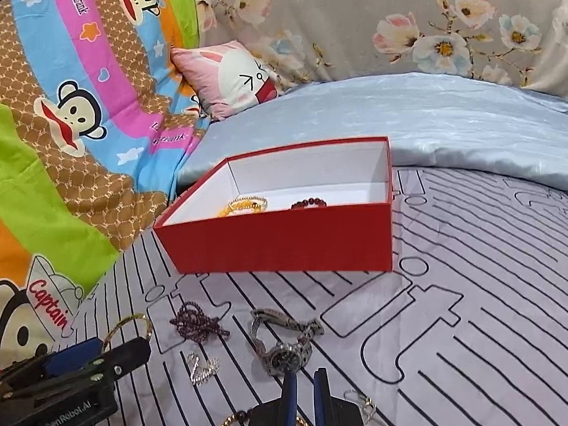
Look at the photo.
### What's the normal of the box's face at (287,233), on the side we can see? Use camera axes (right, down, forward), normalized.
[-0.26, 0.55, -0.79]

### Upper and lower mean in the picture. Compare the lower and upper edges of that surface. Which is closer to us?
upper

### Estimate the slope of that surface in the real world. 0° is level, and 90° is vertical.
89°

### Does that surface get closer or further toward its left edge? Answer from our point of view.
further

